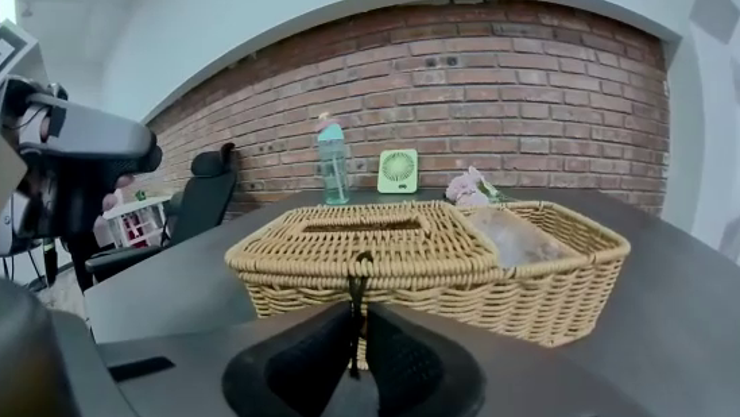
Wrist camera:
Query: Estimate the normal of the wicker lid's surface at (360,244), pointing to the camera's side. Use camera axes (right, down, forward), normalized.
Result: (-0.06, -0.95, -0.30)
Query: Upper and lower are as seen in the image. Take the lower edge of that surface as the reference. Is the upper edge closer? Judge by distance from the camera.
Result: no
